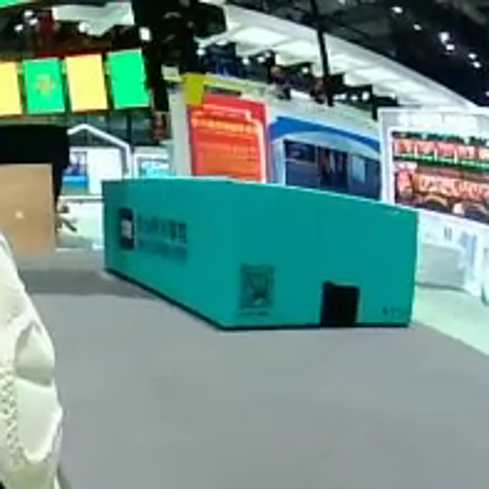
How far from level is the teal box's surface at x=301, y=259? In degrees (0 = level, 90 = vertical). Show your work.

Normal (right, down, forward): x=0.55, y=0.13, z=-0.83
Up: x=0.06, y=-0.99, z=-0.09
Result: 88 degrees

